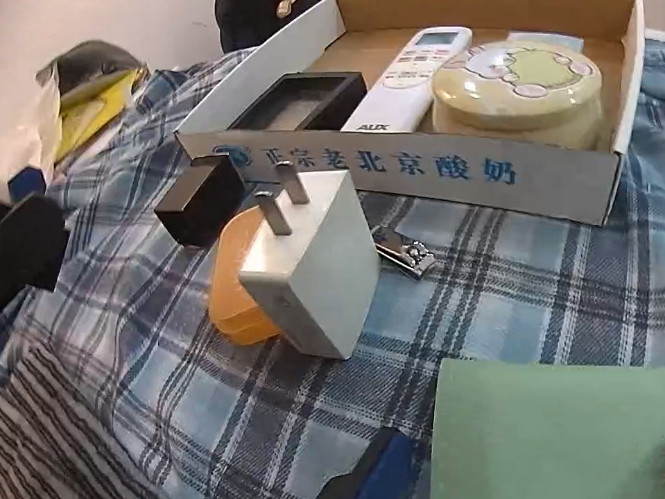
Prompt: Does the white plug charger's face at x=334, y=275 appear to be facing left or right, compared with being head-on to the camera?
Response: right

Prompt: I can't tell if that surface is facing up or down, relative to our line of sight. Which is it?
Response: down

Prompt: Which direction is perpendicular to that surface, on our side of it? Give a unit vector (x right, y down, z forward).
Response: x=0.84, y=0.09, z=-0.54

